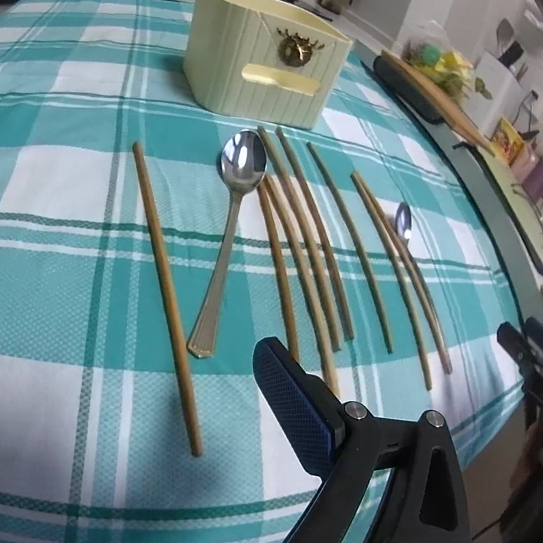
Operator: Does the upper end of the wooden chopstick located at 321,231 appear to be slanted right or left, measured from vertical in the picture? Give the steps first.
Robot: Ends: upper 277,127; lower 350,339
Result: Left.
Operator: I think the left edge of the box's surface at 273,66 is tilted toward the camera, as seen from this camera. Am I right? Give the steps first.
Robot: Normal (right, down, forward): x=0.25, y=0.87, z=-0.43
Result: Yes.
